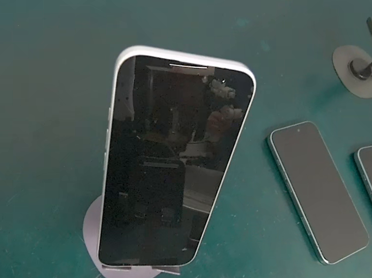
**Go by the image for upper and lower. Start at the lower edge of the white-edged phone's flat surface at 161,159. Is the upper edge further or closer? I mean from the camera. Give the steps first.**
Normal (right, down, forward): (0.17, 0.54, -0.82)
Result: Closer.

